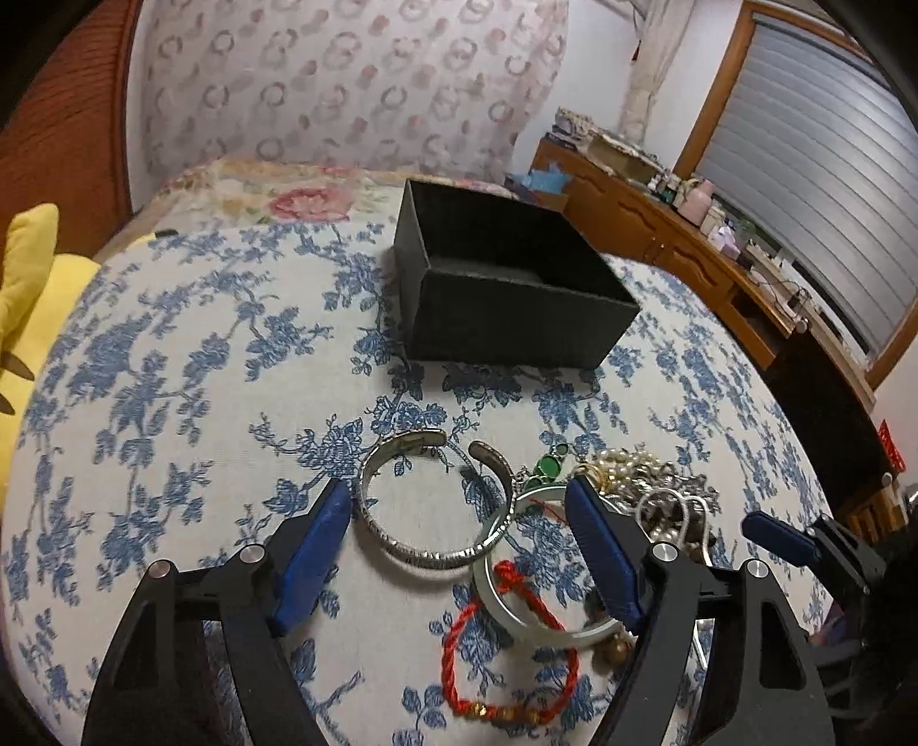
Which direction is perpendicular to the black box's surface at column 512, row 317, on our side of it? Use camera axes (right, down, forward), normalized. x=0.17, y=0.77, z=-0.62
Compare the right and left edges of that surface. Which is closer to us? left
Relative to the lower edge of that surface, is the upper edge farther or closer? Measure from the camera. closer
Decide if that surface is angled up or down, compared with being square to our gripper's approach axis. down
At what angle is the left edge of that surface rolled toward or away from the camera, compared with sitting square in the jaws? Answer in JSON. {"direction": "toward", "degrees": 10}
